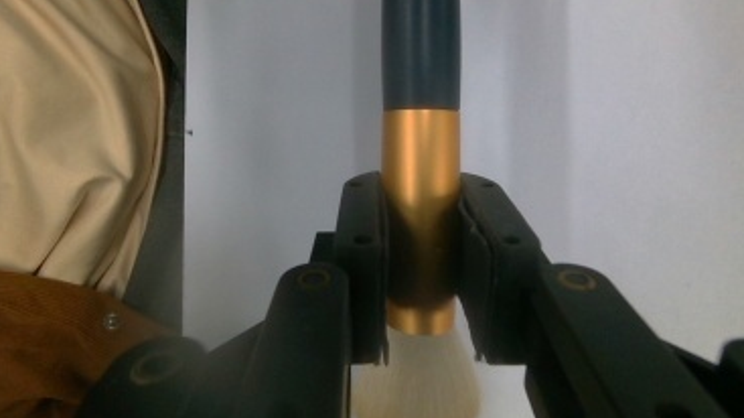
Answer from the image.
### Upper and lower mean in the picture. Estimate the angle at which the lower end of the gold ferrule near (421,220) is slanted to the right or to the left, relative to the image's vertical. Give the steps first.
Ends: lower (417,334); upper (426,109)
Result: 2° left

